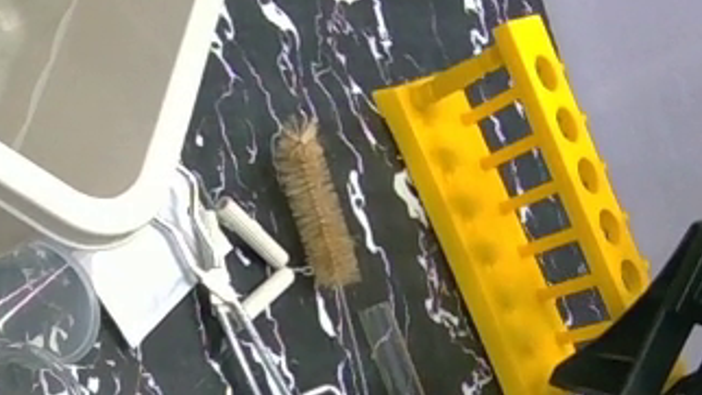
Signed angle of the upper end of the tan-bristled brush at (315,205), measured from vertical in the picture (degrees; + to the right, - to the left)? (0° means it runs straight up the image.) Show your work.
Ends: upper (287,122); lower (343,288)
Result: -19
